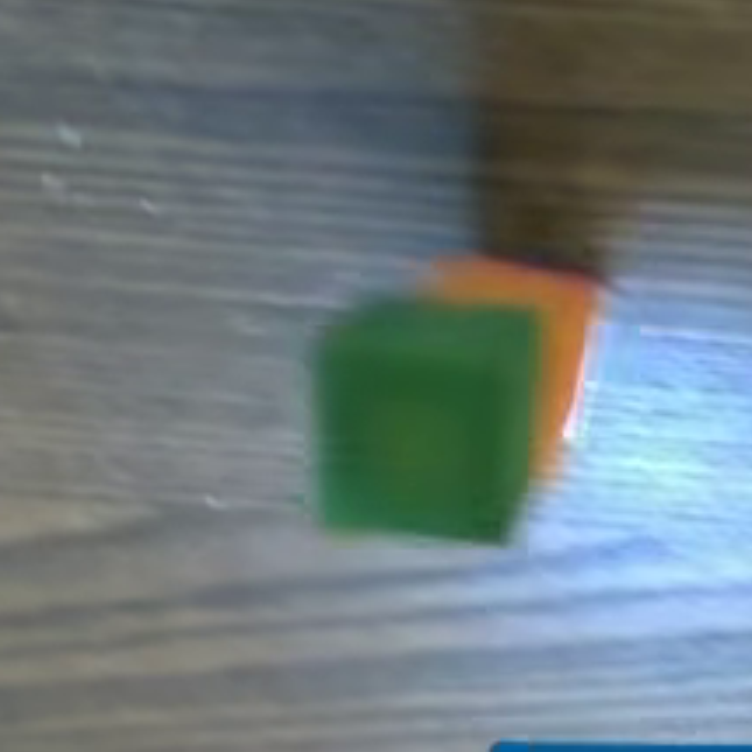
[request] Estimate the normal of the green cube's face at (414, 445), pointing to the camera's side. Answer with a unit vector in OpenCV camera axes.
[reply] [-0.28, 0.25, -0.93]
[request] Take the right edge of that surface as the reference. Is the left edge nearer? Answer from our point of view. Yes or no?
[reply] no
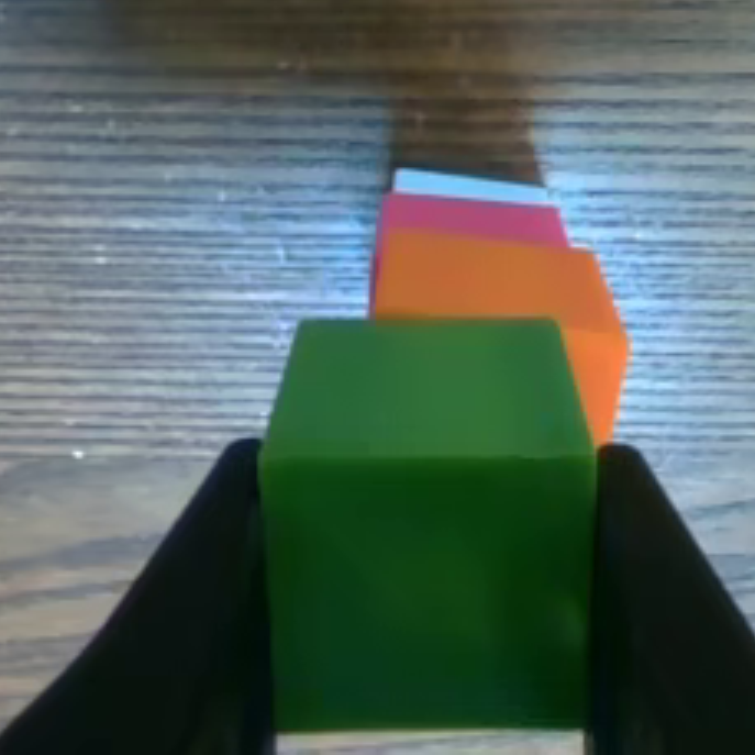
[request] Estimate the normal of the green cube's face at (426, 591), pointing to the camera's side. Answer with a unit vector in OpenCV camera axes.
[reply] [-0.04, 0.29, -0.96]
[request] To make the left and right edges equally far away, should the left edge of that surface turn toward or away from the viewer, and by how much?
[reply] 0°
